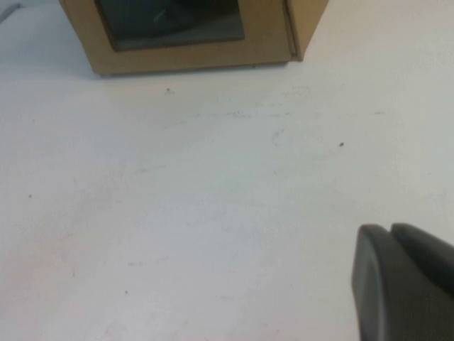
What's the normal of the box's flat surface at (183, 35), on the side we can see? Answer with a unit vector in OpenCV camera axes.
(-0.31, 0.68, -0.67)
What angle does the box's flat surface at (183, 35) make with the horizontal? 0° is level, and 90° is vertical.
89 degrees
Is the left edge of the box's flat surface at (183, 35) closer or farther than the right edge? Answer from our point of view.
farther
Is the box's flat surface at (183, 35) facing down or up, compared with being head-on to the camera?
down
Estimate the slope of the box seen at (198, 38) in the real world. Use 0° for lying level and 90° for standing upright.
4 degrees
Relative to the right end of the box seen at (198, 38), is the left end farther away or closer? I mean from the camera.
farther away
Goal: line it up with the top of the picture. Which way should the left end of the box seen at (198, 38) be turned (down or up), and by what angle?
turn it up by 2 degrees
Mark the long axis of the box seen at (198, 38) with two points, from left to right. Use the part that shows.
(66, 43) and (326, 33)
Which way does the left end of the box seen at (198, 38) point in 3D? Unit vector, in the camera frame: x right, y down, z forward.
(-0.93, -0.08, 0.35)
